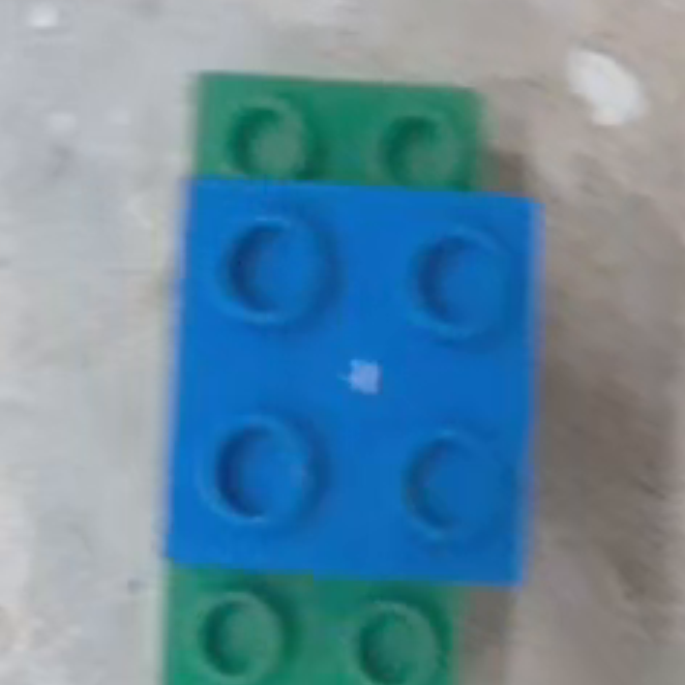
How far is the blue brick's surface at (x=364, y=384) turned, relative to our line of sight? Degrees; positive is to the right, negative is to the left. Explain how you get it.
Normal (right, down, forward): x=-0.09, y=0.03, z=-1.00
Result: -5

